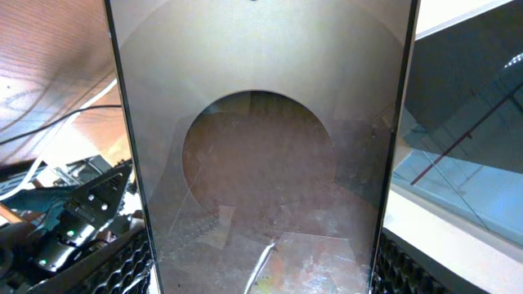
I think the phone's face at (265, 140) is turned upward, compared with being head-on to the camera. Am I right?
no
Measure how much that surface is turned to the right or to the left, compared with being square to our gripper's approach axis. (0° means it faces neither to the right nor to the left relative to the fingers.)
left by 1 degree
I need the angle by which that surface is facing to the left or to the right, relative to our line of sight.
left by 1 degree
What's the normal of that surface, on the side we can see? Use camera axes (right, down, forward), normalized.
x=-0.02, y=0.31, z=-0.95
